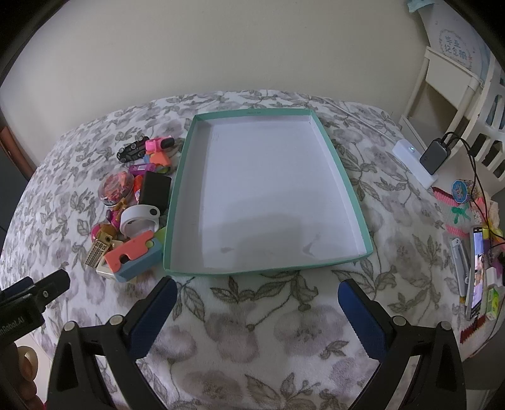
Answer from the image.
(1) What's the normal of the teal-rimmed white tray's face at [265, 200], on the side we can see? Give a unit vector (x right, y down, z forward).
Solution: (-0.03, -0.54, -0.84)
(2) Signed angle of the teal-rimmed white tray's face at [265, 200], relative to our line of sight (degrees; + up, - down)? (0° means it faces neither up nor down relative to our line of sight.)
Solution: 34
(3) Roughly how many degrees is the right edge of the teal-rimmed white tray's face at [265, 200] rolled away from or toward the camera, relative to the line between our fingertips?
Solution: 1 degree toward.
